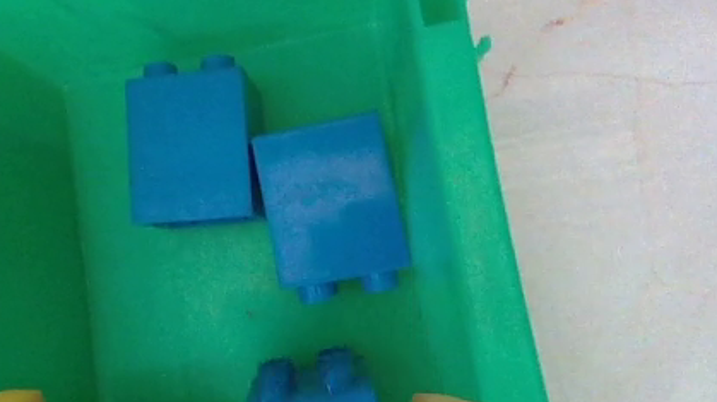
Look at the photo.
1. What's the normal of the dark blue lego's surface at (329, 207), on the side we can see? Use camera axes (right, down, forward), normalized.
(0.01, -0.07, -1.00)
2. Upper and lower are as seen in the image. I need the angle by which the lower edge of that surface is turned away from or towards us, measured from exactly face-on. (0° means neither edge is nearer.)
Towards us by 3°
